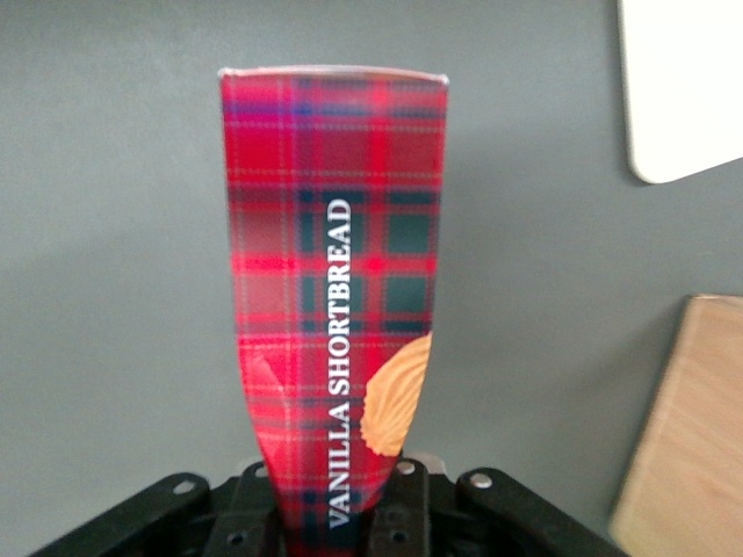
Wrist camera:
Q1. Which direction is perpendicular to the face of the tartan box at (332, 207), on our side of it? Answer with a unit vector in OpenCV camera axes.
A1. [0.04, 0.29, -0.96]

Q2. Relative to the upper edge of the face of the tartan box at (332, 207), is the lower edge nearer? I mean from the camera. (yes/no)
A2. no

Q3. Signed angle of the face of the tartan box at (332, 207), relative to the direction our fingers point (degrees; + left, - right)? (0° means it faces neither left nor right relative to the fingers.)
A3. -2

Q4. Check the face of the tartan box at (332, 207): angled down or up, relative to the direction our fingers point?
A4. down

